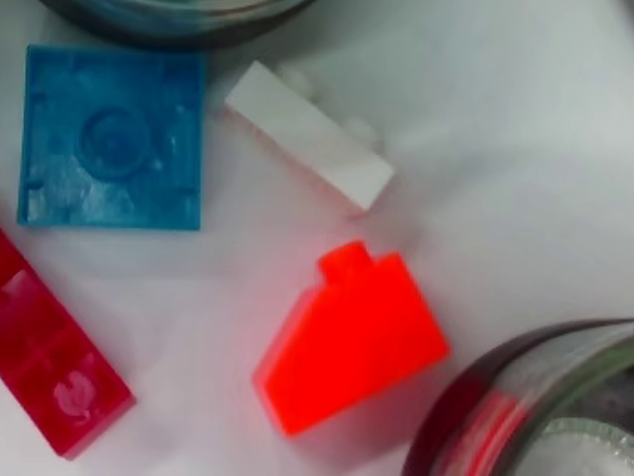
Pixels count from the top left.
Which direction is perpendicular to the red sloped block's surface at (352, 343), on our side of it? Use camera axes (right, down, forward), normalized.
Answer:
(0.15, -0.06, -0.99)
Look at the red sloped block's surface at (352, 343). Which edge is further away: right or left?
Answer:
Right
